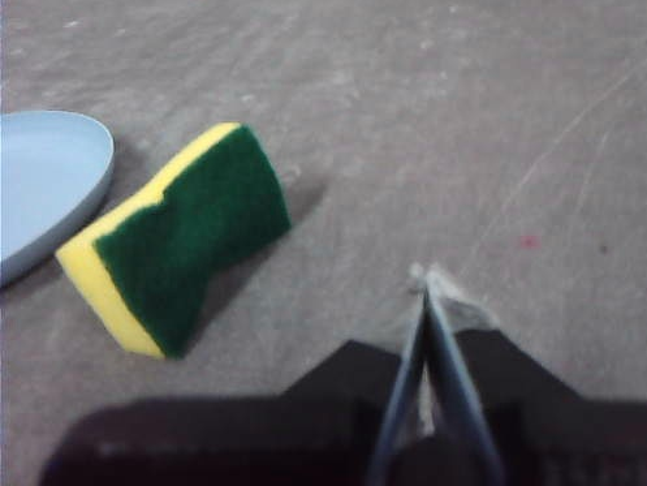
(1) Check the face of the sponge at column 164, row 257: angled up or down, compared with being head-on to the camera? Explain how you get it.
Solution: Normal (right, down, forward): [0.90, 0.10, -0.43]
Result: Down.
